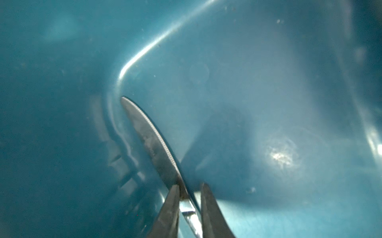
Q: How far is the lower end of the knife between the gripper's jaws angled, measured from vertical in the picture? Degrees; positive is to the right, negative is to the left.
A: 30
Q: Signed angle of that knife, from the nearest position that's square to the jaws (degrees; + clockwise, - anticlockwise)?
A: -33
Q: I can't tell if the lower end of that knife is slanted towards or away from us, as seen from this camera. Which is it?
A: away from us
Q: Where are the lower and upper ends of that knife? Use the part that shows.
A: <205, 234> and <125, 95>
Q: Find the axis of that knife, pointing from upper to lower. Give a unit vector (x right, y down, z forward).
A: (0.50, 0.86, 0.08)
